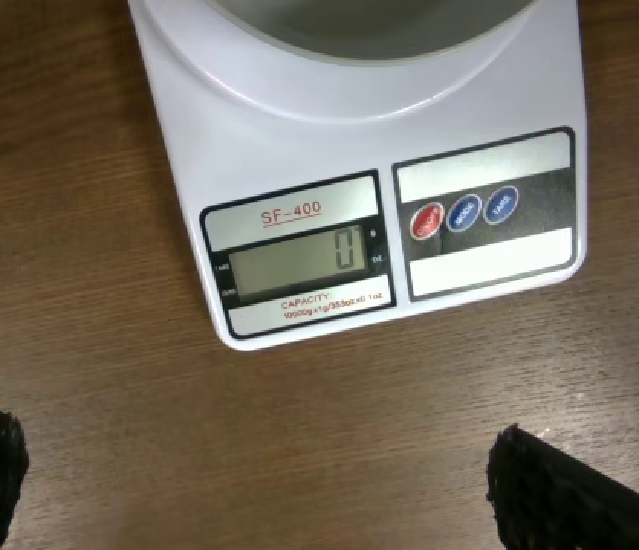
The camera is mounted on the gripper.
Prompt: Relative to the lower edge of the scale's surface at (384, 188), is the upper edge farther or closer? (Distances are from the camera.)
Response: closer

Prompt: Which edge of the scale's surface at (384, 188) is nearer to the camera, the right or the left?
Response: left

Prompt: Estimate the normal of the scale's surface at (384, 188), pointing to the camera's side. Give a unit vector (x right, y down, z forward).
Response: x=0.14, y=0.32, z=-0.94

